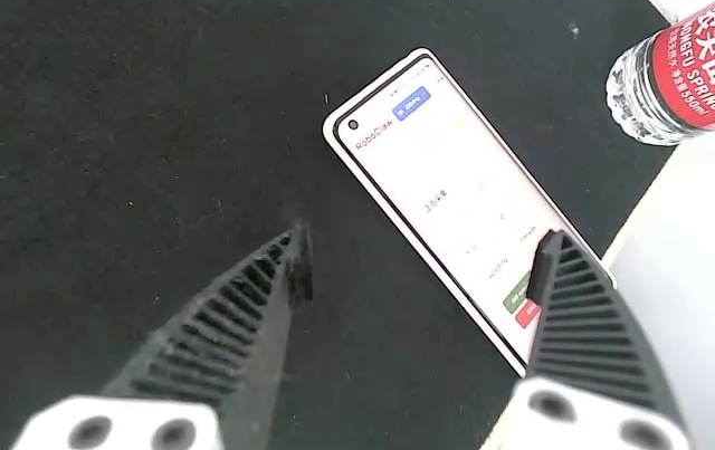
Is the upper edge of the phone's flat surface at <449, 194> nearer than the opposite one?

No

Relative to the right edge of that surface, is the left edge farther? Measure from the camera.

No

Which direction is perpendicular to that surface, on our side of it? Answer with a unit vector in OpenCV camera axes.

(0.31, -0.11, -0.94)

